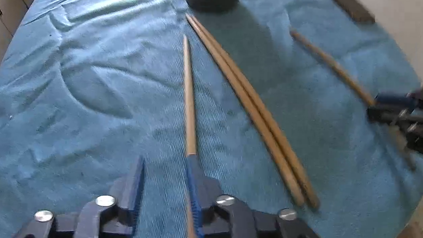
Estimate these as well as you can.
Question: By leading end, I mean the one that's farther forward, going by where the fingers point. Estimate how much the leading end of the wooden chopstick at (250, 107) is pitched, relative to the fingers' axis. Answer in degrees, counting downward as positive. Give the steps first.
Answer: Ends: upper (185, 15); lower (301, 205)
Axis, lower to upper (right, down, forward): [-0.41, -0.81, 0.42]
Fingers: [-0.22, -0.32, 0.92]
Result: -40

